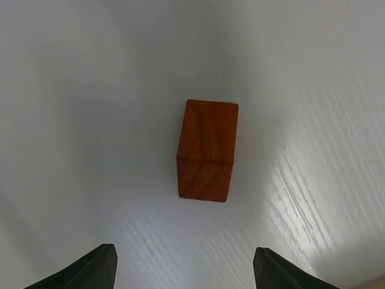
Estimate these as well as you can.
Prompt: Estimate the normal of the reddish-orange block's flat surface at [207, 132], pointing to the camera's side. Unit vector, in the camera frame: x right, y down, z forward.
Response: x=0.00, y=-0.60, z=-0.80

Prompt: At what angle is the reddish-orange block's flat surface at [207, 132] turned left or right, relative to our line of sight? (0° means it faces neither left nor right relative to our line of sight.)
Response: 3° right

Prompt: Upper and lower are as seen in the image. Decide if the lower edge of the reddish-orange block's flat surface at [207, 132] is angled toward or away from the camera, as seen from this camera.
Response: toward the camera

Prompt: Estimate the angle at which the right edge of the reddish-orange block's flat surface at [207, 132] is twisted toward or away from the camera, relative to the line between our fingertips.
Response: 1° toward the camera

